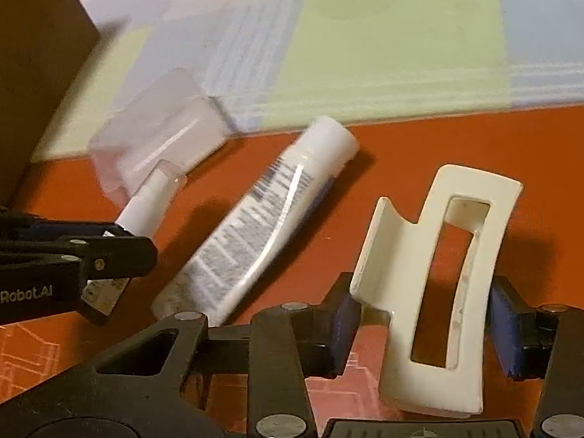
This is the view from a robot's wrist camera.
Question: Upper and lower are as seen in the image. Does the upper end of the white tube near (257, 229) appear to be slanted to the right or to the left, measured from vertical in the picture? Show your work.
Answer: Ends: upper (345, 128); lower (174, 332)
Result: right

